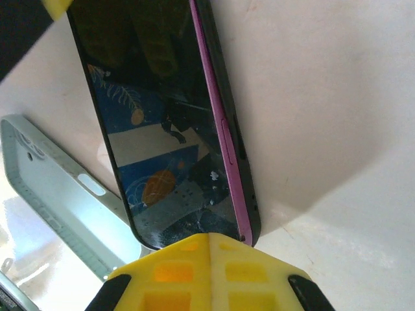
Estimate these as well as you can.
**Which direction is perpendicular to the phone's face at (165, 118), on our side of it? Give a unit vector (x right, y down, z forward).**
x=-0.45, y=0.28, z=-0.85

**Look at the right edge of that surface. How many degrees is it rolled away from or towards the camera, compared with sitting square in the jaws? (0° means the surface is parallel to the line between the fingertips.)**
26° towards.

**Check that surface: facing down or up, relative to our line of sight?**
Down.

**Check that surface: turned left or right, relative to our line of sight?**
Left.

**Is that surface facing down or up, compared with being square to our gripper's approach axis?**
Up.

